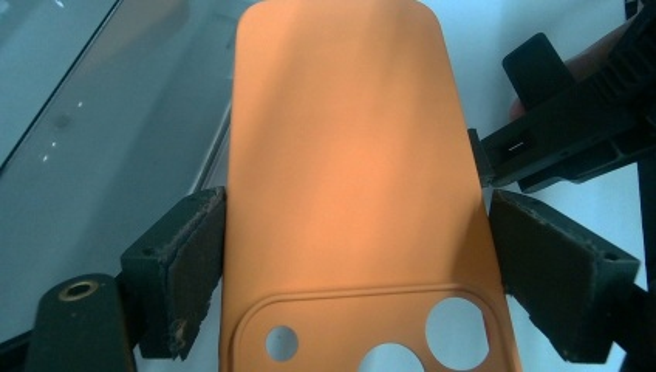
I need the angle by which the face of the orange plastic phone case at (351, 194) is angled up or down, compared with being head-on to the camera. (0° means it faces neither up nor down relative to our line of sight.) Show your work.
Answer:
Normal (right, down, forward): [0.03, -0.37, -0.93]
Result: 20 degrees up
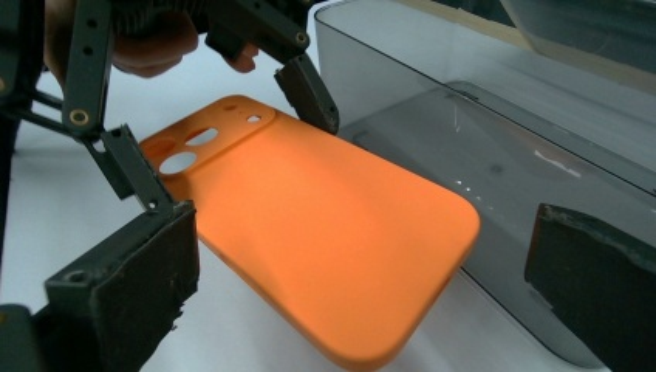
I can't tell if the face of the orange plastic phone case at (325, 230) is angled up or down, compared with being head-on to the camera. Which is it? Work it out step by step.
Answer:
Normal (right, down, forward): [-0.06, -0.71, -0.70]
Result: up
